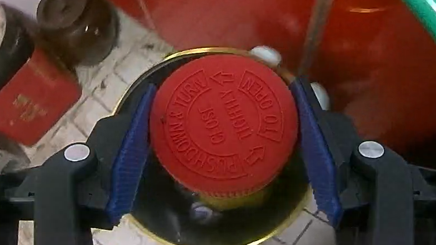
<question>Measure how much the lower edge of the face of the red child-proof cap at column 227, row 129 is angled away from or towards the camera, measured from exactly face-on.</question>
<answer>3° towards the camera</answer>
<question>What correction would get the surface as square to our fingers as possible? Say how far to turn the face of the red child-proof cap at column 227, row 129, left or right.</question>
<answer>turn it 3° right</answer>
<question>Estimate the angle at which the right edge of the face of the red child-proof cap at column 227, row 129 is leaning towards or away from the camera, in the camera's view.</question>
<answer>1° towards the camera</answer>
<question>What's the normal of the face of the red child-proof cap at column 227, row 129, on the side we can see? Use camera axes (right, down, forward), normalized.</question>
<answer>[-0.04, -0.07, -1.00]</answer>
